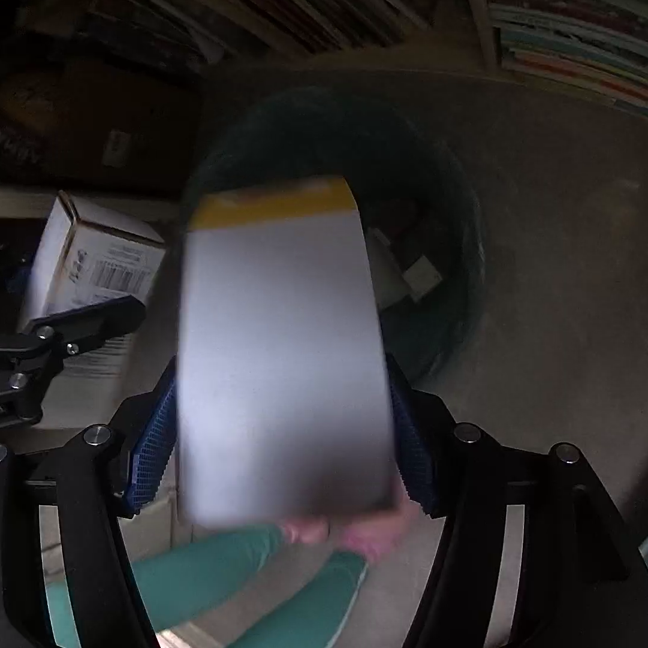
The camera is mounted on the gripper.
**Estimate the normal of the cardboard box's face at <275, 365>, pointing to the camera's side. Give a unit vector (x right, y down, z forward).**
x=-0.07, y=-0.31, z=-0.95

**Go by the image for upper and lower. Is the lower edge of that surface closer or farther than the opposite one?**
Closer.

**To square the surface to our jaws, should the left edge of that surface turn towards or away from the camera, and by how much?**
Turn it towards the camera by 11 deg.

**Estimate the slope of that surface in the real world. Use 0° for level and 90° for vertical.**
35 deg.

